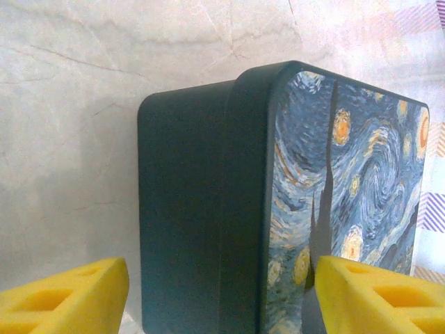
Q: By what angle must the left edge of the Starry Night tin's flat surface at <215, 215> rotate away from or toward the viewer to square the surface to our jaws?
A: turn it 49° toward the viewer
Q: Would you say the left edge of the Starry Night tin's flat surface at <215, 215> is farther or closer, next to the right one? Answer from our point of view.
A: farther
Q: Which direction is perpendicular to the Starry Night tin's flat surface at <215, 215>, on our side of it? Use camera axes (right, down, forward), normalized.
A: x=-0.74, y=0.05, z=-0.67
